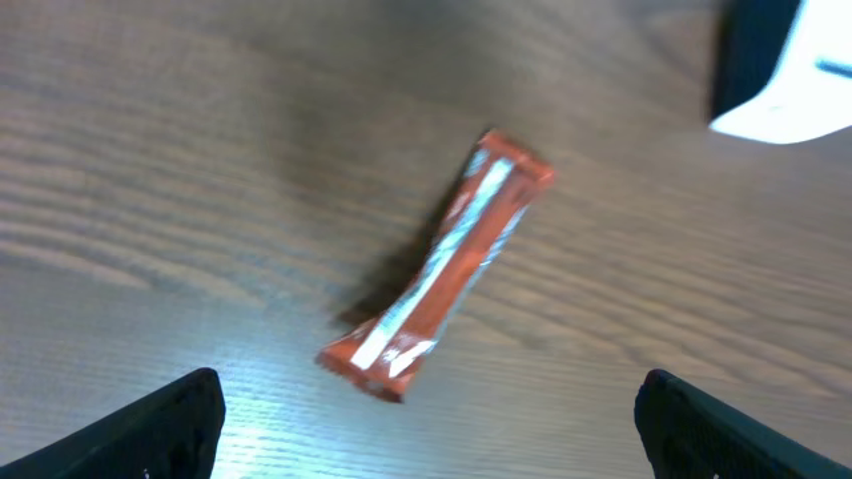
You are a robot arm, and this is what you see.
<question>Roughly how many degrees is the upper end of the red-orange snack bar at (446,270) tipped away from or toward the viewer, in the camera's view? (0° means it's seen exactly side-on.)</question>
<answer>16° away</answer>
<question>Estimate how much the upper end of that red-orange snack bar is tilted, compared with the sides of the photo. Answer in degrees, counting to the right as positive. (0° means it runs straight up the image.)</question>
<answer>33</answer>
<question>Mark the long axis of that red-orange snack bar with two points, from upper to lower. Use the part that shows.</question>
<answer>(524,148) and (366,395)</answer>
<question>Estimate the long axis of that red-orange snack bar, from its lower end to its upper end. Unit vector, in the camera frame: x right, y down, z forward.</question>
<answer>x=0.54, y=-0.80, z=0.28</answer>
